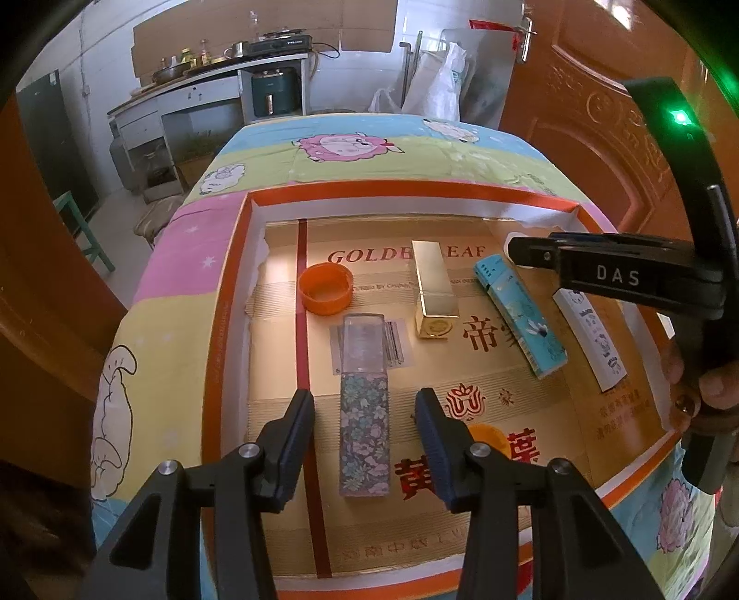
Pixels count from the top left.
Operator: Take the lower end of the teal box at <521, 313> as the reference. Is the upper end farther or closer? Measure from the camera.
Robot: farther
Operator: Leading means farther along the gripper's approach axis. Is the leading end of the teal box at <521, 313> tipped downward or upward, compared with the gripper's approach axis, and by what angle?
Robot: up by 45°
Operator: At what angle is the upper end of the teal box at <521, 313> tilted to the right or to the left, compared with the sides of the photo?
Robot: left by 31°
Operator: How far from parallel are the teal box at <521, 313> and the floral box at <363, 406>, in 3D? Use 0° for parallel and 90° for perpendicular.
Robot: 18°
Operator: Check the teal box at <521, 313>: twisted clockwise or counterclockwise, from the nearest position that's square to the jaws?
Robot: CCW
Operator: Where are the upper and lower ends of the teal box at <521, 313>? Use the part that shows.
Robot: <484, 256> and <553, 372>
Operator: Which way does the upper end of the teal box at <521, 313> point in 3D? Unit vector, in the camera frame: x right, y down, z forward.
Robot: [-0.32, -0.79, 0.53]
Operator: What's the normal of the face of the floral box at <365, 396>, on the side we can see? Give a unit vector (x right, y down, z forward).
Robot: [0.06, -0.58, -0.81]
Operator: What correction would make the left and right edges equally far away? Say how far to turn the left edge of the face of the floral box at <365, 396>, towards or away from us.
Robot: turn it away from us by 3°
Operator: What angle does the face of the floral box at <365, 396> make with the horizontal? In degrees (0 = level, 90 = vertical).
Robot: 3°
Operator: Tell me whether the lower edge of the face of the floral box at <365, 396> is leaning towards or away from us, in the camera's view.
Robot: towards
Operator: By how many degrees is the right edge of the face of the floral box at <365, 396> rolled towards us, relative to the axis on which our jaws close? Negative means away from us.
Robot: -2
